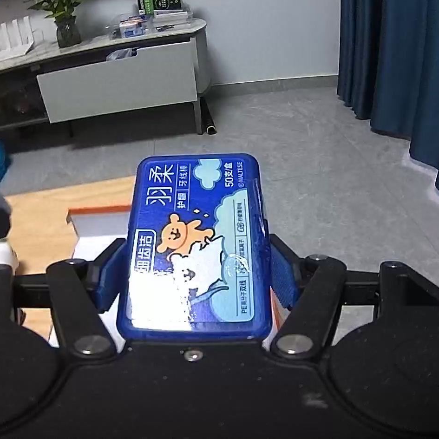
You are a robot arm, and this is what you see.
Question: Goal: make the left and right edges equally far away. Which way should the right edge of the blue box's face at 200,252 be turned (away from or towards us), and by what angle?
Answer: Turn it away from us by 4°

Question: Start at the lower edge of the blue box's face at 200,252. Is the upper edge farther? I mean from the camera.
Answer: Yes

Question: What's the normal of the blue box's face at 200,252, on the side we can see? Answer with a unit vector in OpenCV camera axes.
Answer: [-0.02, -0.51, -0.86]

